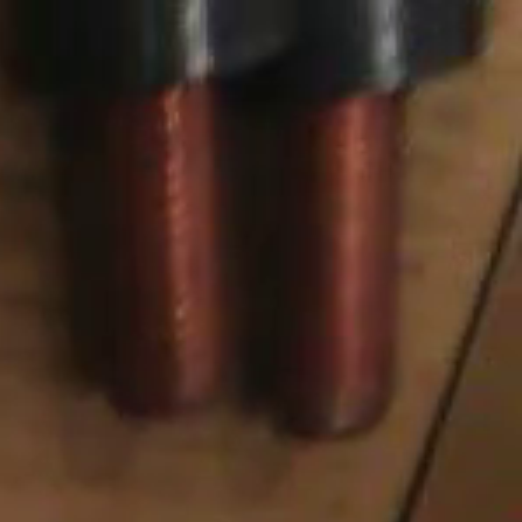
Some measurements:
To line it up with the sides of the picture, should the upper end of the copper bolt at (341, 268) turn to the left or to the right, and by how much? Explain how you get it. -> Ends: upper (343, 96); lower (340, 434)
Result: 0°
